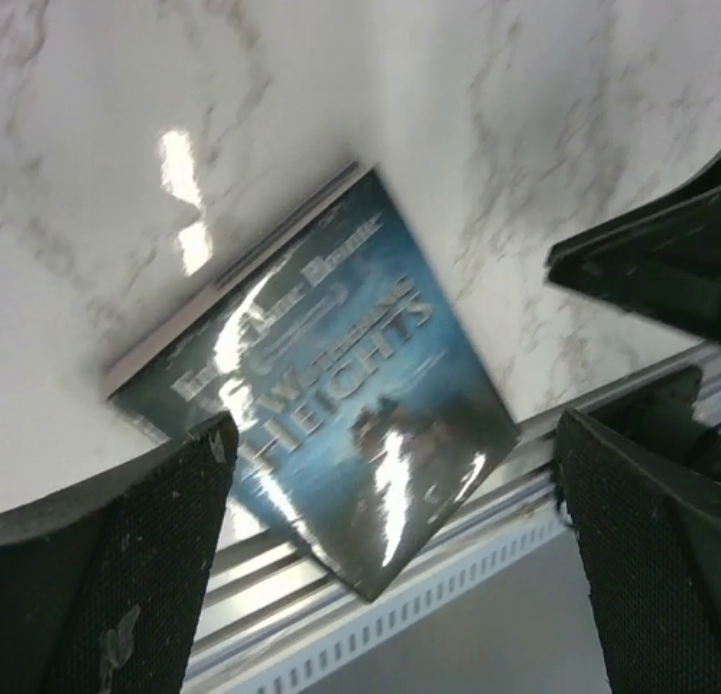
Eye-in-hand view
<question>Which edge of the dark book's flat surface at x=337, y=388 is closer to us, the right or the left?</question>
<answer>left</answer>
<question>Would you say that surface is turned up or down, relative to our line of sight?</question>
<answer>down</answer>
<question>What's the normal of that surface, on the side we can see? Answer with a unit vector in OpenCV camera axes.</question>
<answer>(0.51, 0.33, -0.79)</answer>
